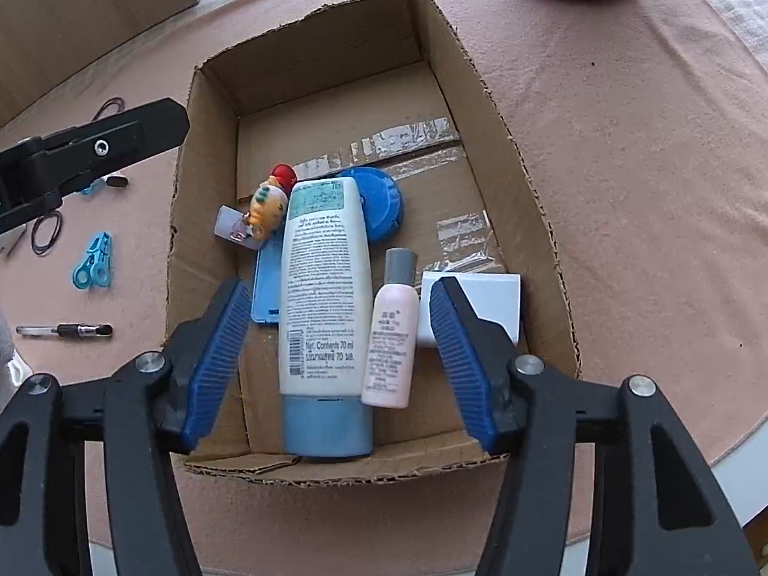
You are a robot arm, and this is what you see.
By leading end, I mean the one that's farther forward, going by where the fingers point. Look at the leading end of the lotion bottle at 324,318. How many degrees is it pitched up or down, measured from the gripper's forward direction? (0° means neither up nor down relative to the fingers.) up by 46 degrees
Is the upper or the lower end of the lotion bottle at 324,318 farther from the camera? upper
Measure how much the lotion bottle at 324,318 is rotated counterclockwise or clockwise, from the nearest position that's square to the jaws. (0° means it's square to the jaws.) clockwise by 2 degrees
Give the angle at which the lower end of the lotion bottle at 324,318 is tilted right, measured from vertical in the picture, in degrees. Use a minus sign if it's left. -2
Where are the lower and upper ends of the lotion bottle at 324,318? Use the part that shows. 320,457 and 329,177
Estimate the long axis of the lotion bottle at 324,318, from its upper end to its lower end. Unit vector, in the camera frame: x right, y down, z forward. [0.02, 0.97, -0.24]
